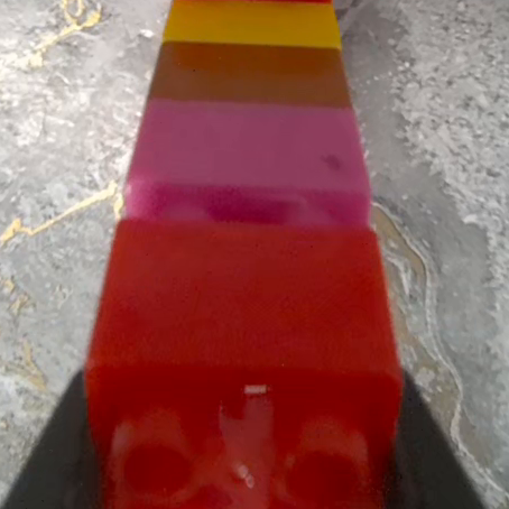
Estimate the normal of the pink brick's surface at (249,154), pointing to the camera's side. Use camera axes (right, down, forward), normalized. (0.03, -0.69, -0.72)
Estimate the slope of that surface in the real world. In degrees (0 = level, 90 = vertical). 83°
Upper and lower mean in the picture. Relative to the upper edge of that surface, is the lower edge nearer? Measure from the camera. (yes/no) Yes
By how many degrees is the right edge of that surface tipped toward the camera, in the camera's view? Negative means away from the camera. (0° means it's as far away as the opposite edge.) -3
